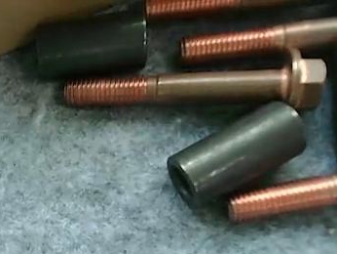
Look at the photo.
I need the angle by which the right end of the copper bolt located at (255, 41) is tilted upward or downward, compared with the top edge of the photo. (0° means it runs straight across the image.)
Up by 8°
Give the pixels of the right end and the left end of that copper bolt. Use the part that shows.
(336, 31) and (181, 52)
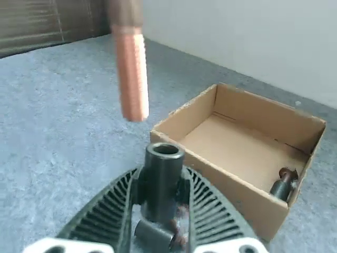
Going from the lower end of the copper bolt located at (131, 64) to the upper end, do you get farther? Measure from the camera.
No
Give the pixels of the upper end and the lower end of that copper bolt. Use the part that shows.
(126, 0) and (136, 121)
